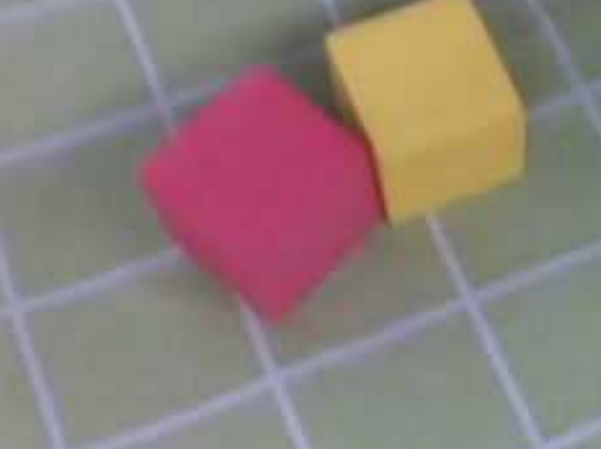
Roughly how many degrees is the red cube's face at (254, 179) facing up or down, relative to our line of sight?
up by 27°
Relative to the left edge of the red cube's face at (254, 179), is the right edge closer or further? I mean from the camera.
closer
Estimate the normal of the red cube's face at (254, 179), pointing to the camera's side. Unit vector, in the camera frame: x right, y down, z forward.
x=-0.14, y=-0.43, z=-0.89
